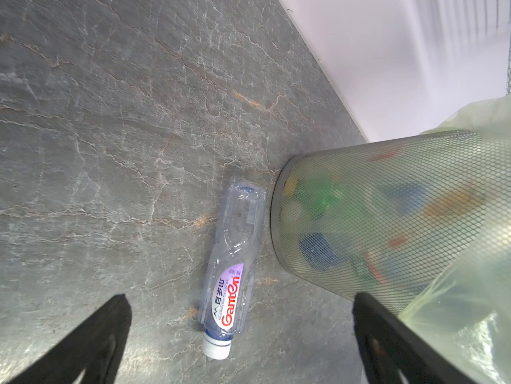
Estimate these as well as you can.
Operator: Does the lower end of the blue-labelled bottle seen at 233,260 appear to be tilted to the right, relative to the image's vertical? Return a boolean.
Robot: false
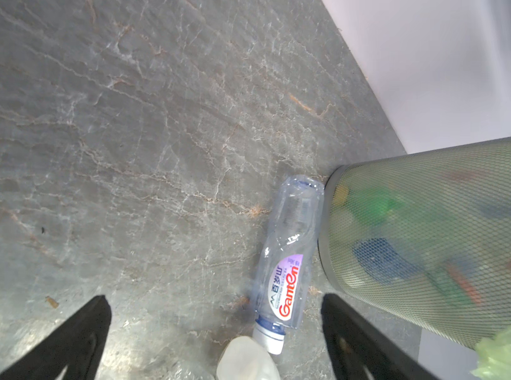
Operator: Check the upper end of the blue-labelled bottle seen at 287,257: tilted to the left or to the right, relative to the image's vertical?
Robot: right
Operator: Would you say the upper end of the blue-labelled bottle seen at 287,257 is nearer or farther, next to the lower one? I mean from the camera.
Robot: farther
